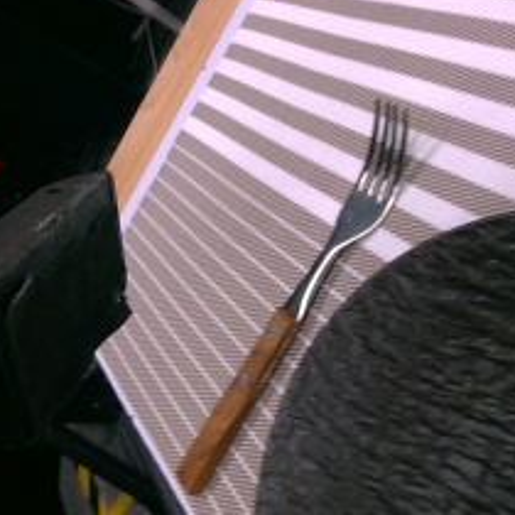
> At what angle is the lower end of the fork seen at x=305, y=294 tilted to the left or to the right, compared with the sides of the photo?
33° left
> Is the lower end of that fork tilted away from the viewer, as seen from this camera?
yes
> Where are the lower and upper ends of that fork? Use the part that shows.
x=180, y=487 and x=420, y=118
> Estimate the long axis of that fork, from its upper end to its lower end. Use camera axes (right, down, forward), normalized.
(-0.54, 0.83, 0.12)
